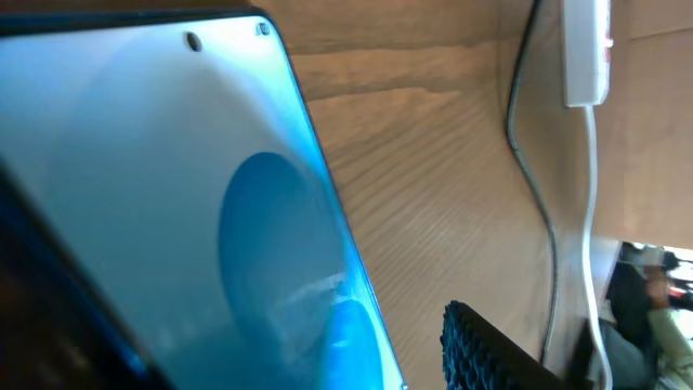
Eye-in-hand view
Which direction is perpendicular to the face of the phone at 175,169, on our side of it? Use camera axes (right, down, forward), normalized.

x=0.78, y=-0.03, z=-0.63

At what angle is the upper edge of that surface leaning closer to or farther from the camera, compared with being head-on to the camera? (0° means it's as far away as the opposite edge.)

Farther by 5°

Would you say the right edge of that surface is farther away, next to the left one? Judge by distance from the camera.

Yes

